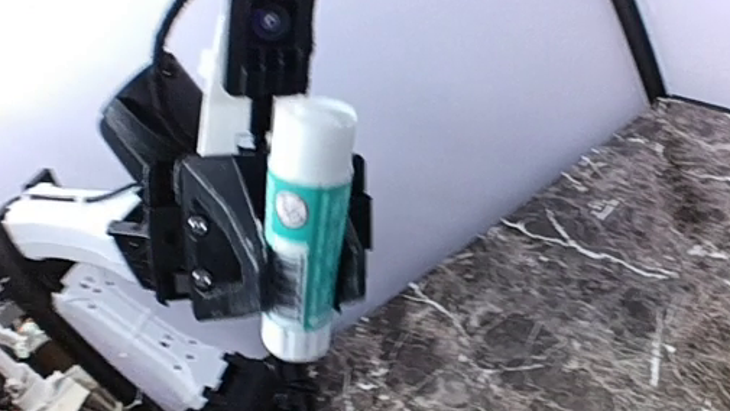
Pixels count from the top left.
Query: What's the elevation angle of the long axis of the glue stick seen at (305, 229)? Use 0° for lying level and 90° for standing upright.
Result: 53°
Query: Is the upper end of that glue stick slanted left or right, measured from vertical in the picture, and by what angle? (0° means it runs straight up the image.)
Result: right by 3°
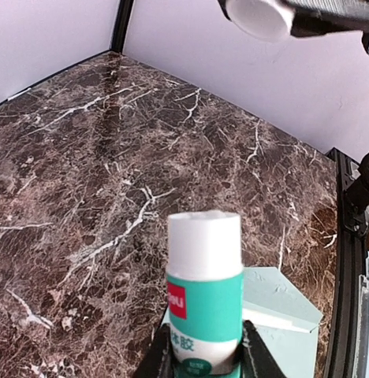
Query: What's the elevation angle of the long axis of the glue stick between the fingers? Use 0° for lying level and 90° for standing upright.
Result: 40°
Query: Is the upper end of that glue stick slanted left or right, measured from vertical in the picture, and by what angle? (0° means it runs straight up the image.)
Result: left by 1°
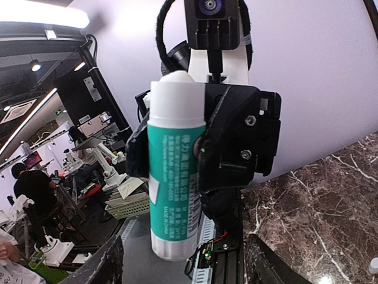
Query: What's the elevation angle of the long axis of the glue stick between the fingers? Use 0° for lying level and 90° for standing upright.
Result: 62°
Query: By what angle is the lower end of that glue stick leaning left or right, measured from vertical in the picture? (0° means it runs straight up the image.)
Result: left by 1°
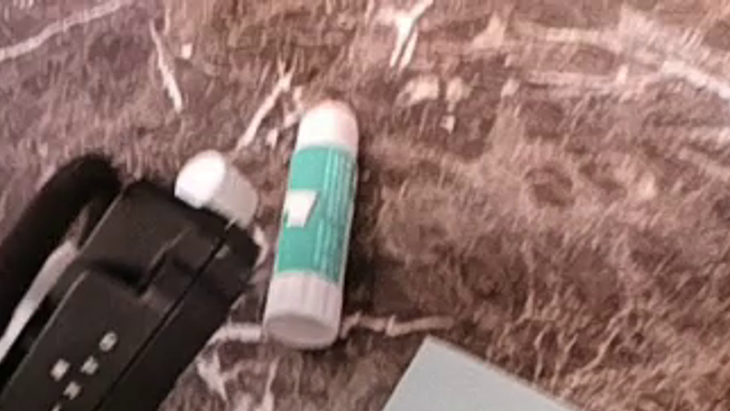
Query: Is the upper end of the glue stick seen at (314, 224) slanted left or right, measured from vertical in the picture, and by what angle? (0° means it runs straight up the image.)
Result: right by 8°
